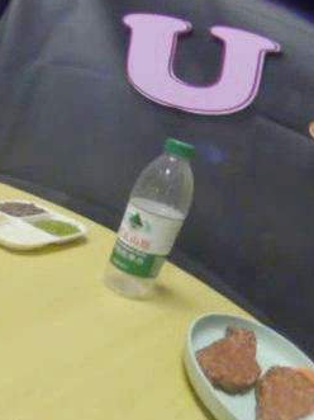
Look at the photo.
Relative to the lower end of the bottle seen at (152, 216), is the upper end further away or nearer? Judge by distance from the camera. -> nearer
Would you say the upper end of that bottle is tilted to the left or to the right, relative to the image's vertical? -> right
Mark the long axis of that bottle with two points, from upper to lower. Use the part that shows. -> (179, 141) and (123, 294)
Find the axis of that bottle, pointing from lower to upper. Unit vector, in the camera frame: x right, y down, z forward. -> (0.32, -0.93, -0.16)
